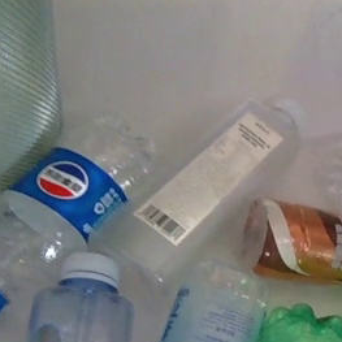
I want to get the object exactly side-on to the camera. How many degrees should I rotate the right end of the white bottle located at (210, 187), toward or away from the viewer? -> turn it toward the viewer by 32 deg
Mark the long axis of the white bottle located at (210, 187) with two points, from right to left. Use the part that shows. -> (294, 106) and (123, 271)
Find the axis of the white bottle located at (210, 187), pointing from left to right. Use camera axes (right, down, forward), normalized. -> x=0.64, y=-0.60, z=0.48
